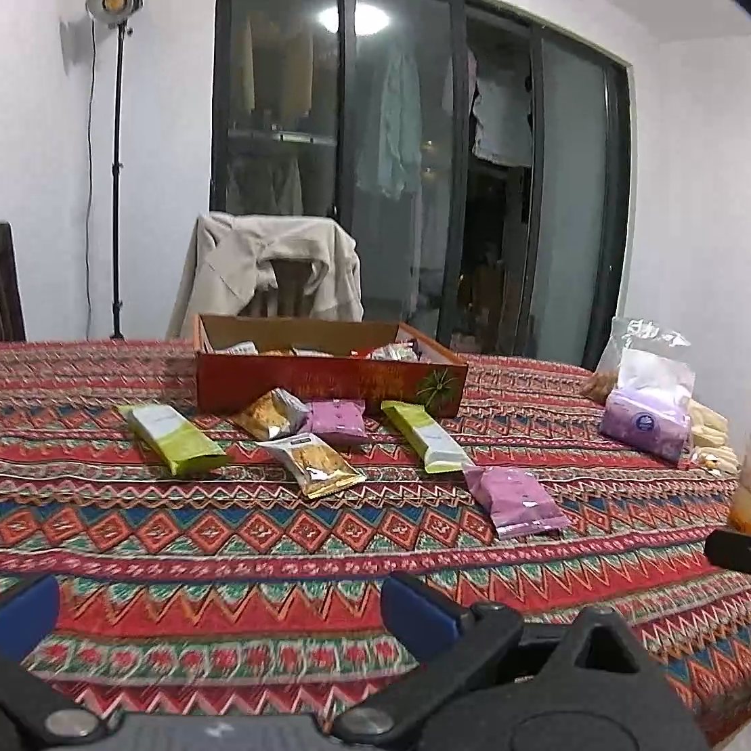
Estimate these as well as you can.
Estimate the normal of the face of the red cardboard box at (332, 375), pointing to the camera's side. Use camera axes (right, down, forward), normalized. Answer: (0.32, 0.34, -0.88)
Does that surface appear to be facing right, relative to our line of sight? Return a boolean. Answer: true
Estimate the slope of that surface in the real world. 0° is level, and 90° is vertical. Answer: 89°
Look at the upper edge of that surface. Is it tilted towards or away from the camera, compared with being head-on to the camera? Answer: towards
